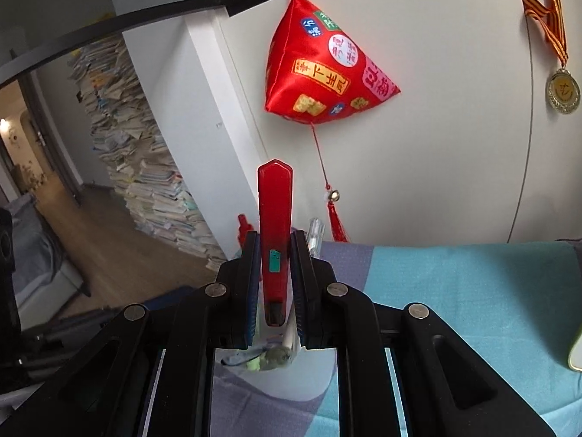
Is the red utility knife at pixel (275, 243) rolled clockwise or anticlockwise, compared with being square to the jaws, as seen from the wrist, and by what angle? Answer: 0 deg.
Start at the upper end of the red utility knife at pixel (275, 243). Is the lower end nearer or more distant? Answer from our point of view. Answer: More distant.
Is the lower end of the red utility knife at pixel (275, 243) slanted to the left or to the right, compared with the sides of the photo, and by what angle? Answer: 0 deg.
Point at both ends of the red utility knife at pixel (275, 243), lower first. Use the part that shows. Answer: (275, 326) and (275, 159)
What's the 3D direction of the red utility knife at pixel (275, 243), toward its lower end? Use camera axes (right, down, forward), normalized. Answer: (-0.01, 0.94, 0.35)
